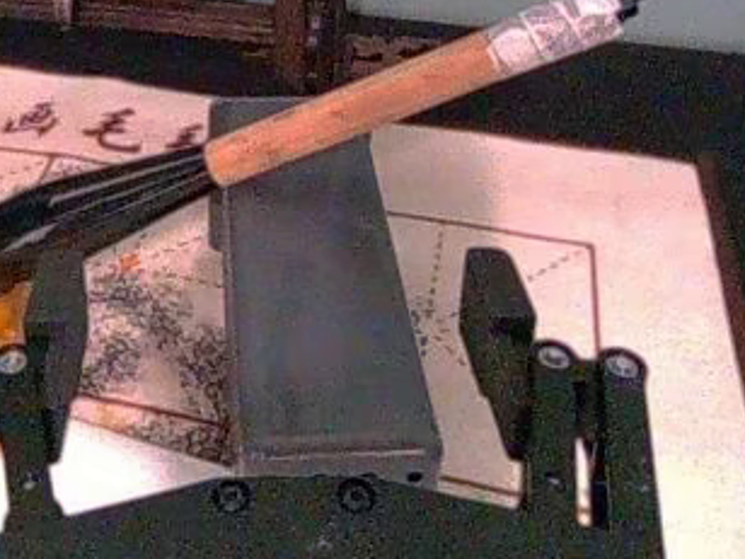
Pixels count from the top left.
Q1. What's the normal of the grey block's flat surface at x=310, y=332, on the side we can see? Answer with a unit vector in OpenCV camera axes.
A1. [0.00, -0.71, -0.70]

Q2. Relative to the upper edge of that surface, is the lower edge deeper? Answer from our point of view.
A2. No

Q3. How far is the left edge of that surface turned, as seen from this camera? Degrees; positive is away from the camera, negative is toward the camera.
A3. 3

